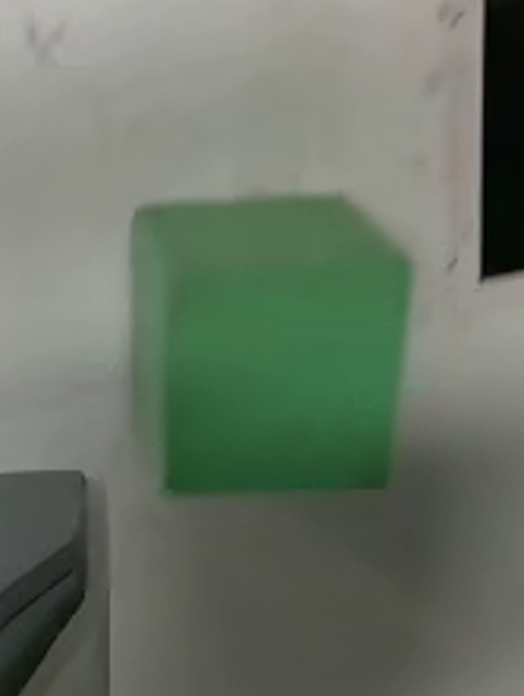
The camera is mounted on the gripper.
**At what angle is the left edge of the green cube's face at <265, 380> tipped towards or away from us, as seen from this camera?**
13° towards us.

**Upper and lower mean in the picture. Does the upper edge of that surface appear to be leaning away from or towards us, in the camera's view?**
Towards us.

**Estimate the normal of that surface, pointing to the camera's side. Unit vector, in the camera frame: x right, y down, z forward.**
[0.20, 0.35, -0.92]

